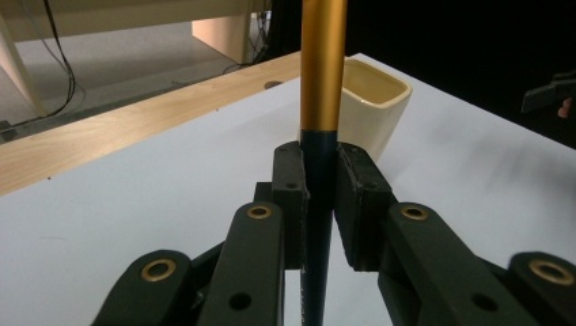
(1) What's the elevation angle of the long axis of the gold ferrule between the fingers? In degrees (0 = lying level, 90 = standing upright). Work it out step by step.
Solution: Ends: upper (326, 0); lower (320, 130)
Axis, lower to upper (right, down, forward): x=0.01, y=-0.93, z=-0.36
Up: x=0.17, y=-0.73, z=-0.67
Result: 67°
